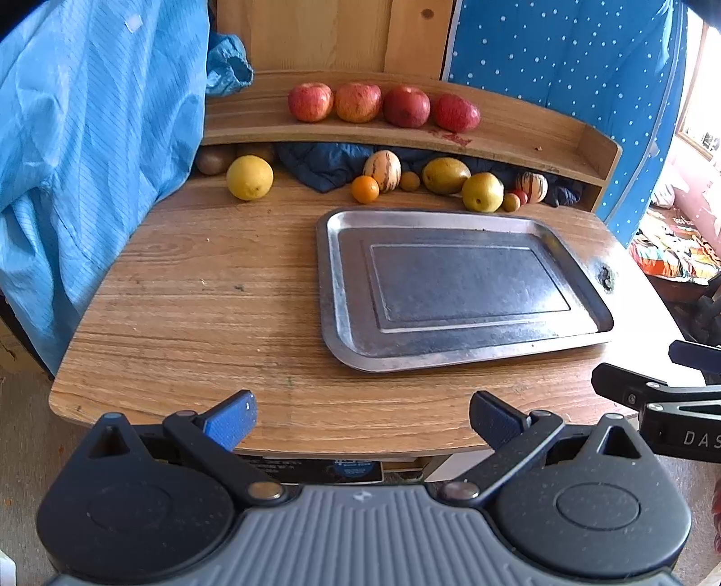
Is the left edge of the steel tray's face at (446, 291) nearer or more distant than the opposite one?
nearer
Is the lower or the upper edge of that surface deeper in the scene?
the upper edge
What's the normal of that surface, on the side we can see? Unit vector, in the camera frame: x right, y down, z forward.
x=0.08, y=-0.69, z=-0.72
